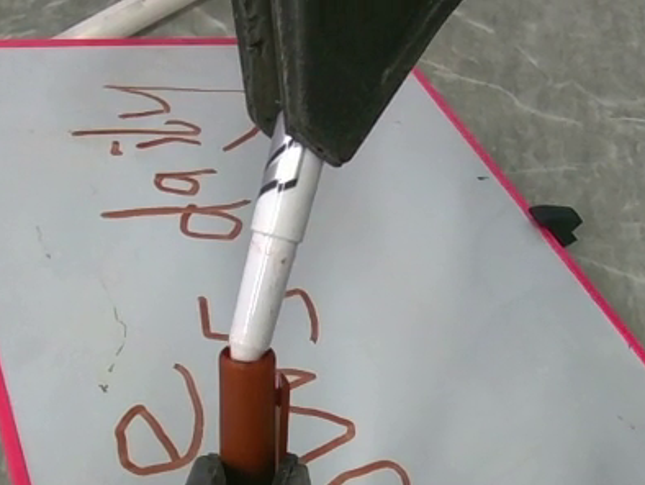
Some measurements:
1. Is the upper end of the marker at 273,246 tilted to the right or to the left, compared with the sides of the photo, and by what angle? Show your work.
Ends: upper 305,122; lower 242,362
Result: Right by 15 deg.
